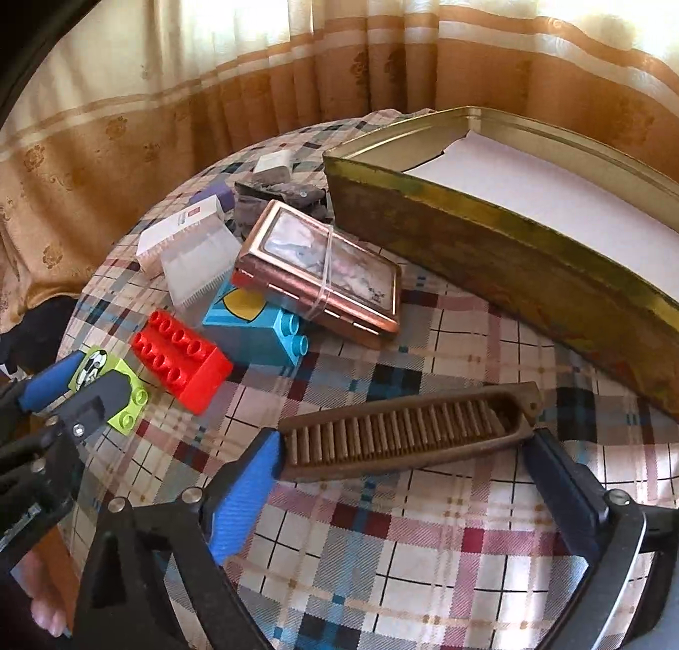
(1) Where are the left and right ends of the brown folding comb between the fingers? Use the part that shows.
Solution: [275, 451] and [542, 406]
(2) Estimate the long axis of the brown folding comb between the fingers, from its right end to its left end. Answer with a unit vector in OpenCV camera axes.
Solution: [-0.98, 0.15, 0.11]
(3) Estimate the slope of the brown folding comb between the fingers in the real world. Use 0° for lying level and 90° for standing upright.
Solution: 1 degree
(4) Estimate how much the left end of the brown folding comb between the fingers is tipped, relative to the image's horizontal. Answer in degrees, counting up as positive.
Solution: -10
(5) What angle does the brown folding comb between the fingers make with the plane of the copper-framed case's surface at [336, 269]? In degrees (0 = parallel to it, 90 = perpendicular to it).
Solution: 39 degrees
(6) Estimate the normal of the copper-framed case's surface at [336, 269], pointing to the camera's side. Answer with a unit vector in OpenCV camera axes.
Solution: [0.49, -0.45, -0.75]
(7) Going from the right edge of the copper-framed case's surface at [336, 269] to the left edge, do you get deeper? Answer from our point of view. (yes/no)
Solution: no
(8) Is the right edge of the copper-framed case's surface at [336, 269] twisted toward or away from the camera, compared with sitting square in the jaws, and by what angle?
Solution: 39 degrees away from the camera
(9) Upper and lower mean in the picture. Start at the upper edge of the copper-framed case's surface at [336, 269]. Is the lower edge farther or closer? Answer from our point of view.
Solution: closer
